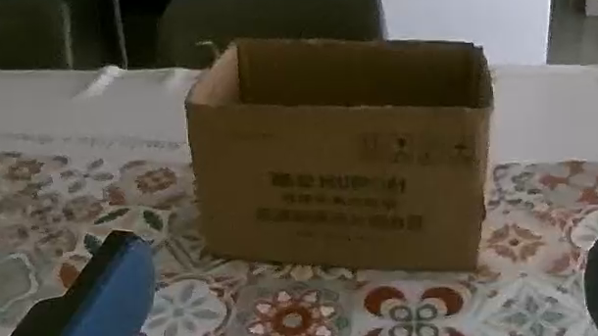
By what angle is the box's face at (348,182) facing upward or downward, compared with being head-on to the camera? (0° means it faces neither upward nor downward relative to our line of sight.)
Downward by 33 degrees
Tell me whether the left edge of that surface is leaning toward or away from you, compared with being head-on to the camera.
Away from me
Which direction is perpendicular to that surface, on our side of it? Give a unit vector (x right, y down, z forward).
x=-0.21, y=0.52, z=-0.83
